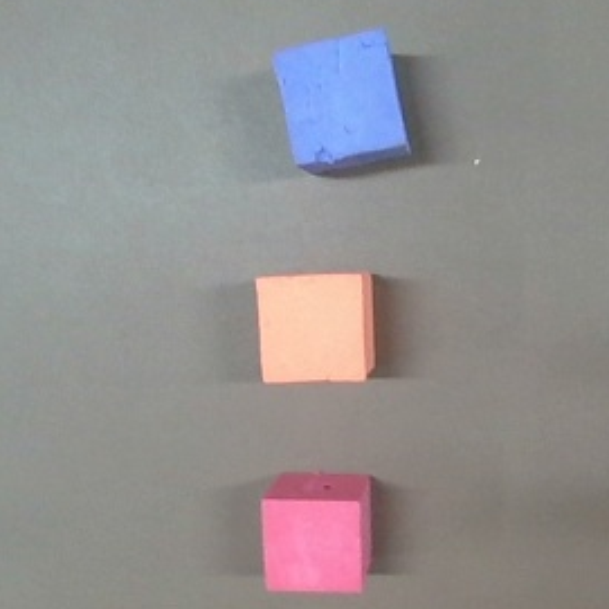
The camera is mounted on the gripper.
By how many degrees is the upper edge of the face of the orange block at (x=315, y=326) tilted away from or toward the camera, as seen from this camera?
Toward by 6 deg

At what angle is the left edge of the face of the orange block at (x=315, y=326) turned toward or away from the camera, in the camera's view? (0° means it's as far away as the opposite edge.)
Away by 8 deg

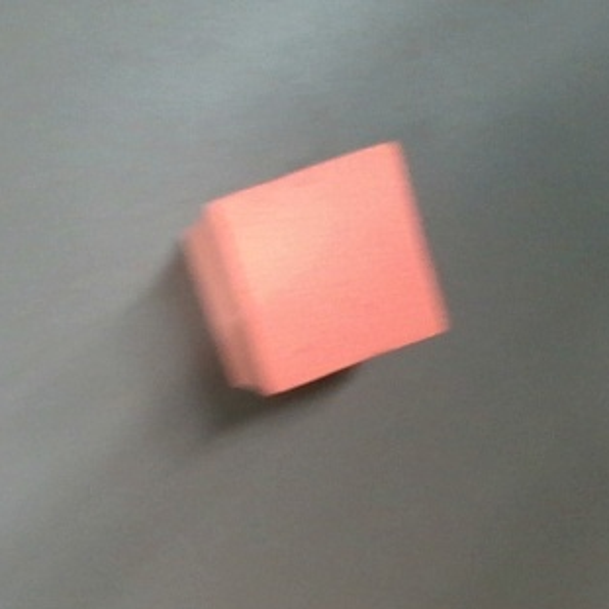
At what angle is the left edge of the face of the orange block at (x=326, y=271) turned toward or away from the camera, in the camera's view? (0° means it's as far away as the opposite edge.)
Toward by 17 deg

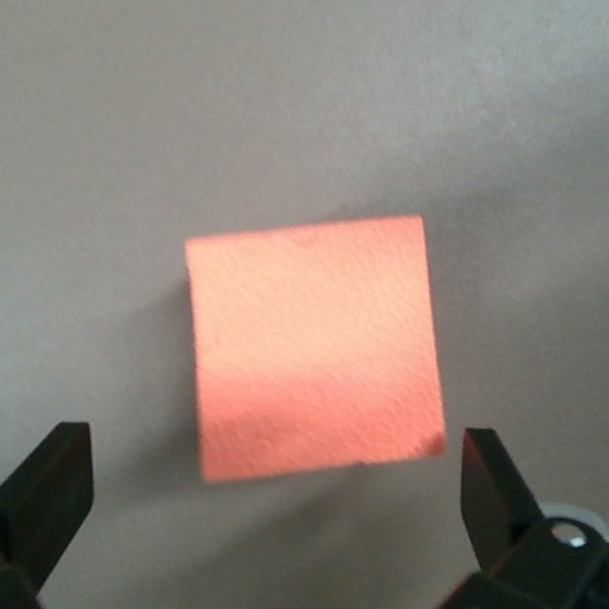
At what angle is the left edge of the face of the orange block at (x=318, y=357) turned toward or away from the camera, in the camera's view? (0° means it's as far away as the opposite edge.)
Toward by 4 deg

